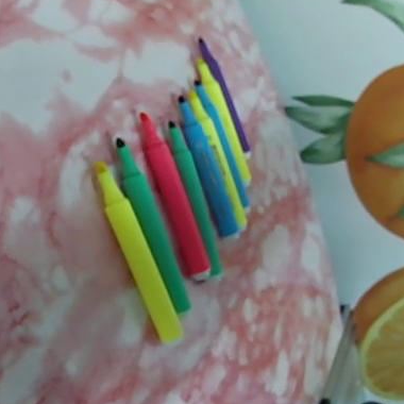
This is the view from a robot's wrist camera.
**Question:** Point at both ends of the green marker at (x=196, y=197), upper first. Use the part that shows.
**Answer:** (x=170, y=122) and (x=220, y=274)

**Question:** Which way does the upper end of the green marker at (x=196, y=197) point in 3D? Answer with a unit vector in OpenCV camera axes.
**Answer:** x=-0.31, y=-0.95, z=-0.02

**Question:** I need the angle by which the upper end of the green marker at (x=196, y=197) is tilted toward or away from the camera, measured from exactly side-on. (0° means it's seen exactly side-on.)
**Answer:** 0 degrees.

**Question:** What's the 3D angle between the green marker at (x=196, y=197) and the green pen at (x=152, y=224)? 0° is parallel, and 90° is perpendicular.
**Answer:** 6 degrees.

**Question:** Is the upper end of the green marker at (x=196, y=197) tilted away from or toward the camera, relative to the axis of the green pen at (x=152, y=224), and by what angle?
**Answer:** 5 degrees away.

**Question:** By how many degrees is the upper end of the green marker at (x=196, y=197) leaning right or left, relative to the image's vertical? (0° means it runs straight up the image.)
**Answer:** 18 degrees left.

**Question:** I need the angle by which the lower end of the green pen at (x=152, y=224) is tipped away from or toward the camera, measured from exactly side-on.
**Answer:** 7 degrees away.

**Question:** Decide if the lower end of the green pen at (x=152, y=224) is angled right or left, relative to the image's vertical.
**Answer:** Right.

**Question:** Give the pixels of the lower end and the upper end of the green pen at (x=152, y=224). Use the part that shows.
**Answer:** (x=186, y=312) and (x=117, y=138)

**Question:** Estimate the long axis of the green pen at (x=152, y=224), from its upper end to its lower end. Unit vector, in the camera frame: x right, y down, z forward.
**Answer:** x=0.35, y=0.93, z=0.10

